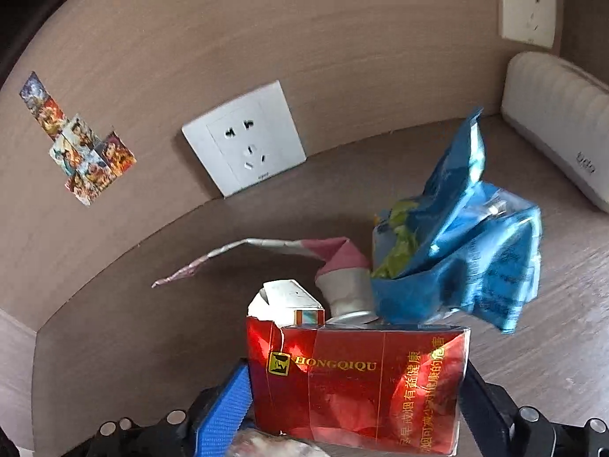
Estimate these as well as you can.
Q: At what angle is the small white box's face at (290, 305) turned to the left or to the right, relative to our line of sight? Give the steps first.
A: Normal (right, down, forward): (0.27, -0.11, -0.96)
Result: to the right by 13 degrees
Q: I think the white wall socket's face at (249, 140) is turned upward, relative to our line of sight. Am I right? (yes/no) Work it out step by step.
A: Normal (right, down, forward): (0.23, 0.67, -0.71)
Result: no
